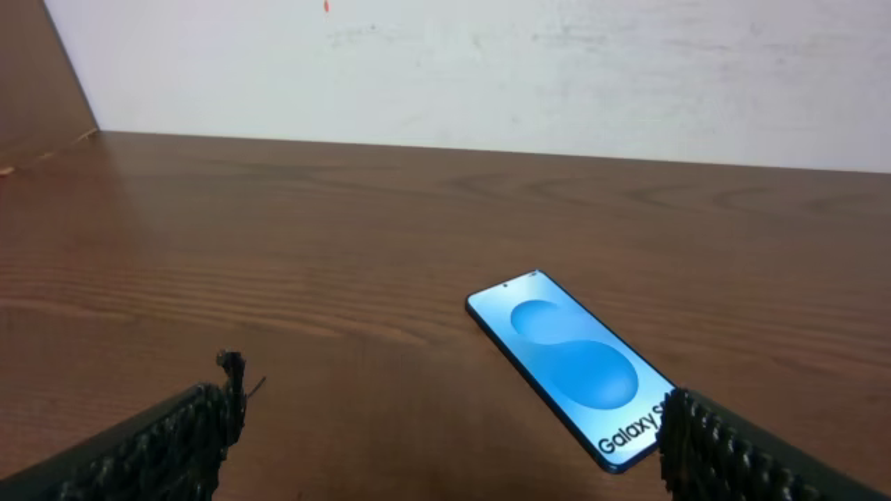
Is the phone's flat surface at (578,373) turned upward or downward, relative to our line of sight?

Up

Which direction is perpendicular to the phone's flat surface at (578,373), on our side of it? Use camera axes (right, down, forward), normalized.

[0.00, -0.82, -0.57]

